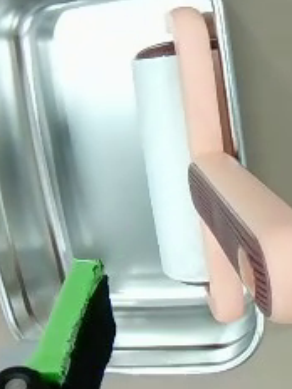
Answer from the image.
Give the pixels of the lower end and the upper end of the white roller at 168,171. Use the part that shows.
187,285 and 152,57
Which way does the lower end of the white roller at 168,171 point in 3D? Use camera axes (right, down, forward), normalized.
x=0.15, y=0.96, z=0.23
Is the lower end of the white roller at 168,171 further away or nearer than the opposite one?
Further away
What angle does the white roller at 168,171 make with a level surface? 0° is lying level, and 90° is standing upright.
1°
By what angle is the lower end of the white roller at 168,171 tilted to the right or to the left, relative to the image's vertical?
To the right by 9°
